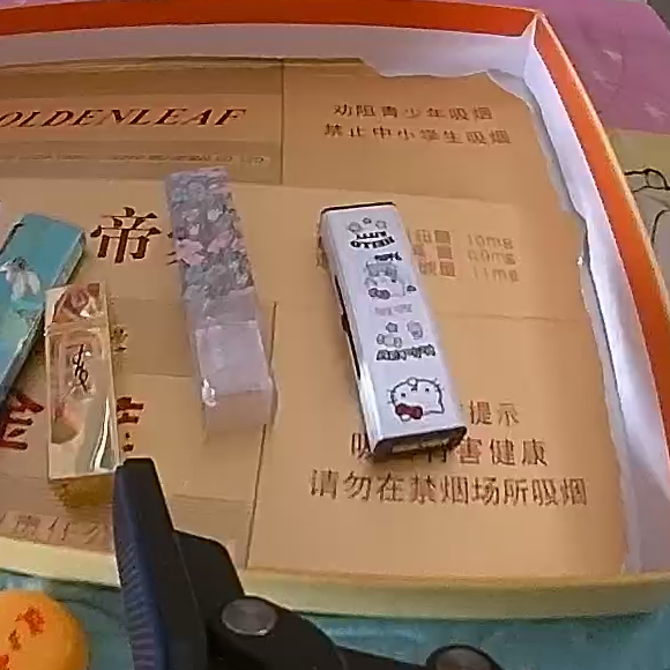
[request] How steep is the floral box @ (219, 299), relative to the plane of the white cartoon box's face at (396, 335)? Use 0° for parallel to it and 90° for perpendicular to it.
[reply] 1°.
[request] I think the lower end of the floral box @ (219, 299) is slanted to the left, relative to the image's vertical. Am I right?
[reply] No.
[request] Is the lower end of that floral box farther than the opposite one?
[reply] No.
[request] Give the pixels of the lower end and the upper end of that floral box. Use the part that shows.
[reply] (240, 431) and (194, 168)
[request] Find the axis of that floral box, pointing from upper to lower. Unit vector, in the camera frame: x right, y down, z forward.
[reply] [0.22, 0.84, -0.49]
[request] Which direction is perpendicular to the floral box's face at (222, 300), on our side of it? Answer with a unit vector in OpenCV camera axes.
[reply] [-0.02, -0.51, -0.86]
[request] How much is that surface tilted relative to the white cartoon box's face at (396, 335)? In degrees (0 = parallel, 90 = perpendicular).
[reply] 6°.
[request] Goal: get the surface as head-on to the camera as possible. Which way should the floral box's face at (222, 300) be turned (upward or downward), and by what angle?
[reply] Turn it 34° down.
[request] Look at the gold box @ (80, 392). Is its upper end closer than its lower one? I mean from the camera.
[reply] No.
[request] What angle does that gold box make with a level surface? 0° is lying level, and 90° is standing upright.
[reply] 0°.
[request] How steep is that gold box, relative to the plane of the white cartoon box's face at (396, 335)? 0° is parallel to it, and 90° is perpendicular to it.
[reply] 4°.
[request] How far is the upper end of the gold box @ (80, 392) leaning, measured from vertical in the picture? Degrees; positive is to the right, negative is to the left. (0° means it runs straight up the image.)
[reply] -3
